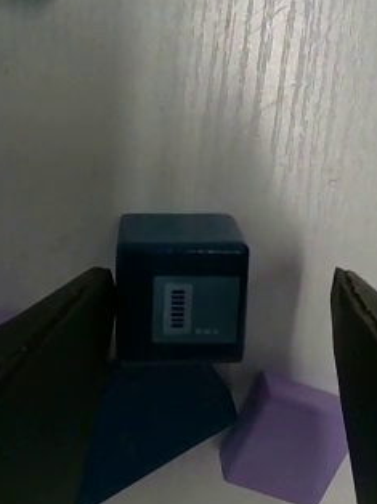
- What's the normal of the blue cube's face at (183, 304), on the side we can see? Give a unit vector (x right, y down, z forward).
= x=0.03, y=0.28, z=-0.96
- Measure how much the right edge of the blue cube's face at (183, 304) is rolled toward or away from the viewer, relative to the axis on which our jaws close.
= away from the viewer by 7°
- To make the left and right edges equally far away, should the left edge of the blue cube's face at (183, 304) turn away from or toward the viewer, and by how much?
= turn it away from the viewer by 1°
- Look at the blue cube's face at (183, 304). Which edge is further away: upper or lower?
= the lower edge
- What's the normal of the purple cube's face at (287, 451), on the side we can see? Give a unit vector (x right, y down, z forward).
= x=0.06, y=0.27, z=-0.96
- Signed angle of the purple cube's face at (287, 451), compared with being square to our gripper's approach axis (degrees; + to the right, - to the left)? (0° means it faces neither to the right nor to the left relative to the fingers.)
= 11
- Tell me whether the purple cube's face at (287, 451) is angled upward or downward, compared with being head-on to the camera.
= downward
